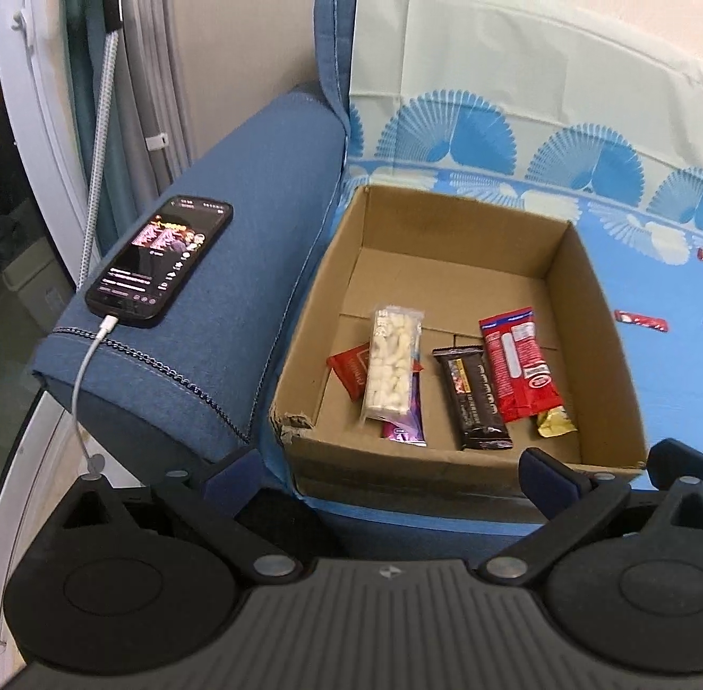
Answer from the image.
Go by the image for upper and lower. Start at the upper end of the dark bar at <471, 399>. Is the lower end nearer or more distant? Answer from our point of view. nearer
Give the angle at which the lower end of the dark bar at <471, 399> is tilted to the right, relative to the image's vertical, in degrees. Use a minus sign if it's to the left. 17
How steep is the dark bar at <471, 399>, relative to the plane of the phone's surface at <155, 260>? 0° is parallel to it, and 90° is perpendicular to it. 1 deg
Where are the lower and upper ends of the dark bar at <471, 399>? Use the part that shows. <488, 457> and <453, 341>
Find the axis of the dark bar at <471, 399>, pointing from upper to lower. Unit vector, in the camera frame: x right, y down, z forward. x=0.09, y=0.78, z=-0.62
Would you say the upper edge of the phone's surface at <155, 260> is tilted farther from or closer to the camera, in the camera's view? farther from the camera
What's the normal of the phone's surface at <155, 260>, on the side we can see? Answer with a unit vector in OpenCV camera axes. x=0.17, y=-0.61, z=-0.77
